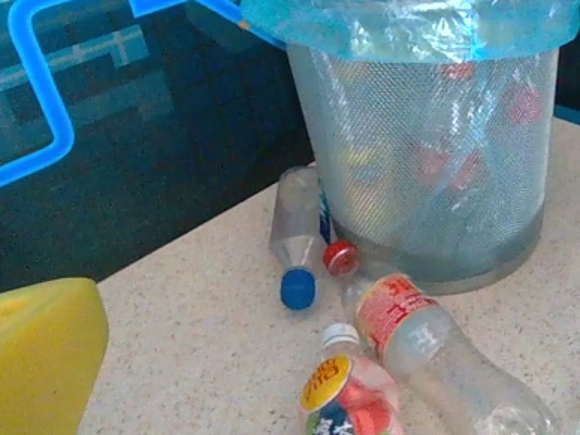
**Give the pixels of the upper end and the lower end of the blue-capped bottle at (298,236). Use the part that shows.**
(296,168) and (300,308)

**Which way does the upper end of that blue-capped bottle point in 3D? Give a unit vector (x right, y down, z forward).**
(-0.02, -0.76, 0.65)

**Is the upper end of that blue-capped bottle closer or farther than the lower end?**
Farther.

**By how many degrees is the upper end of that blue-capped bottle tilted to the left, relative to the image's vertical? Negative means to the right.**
2

